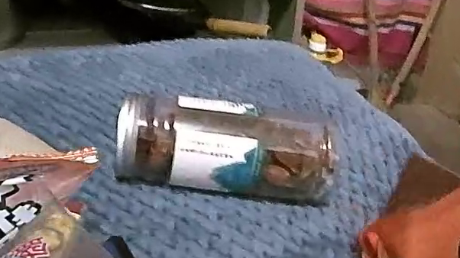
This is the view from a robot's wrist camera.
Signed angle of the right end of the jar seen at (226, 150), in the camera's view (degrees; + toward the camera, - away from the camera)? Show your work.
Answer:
Ends: right (334, 168); left (116, 132)
Axis, left to right (right, down, forward): (0.97, 0.15, 0.17)
Result: -10
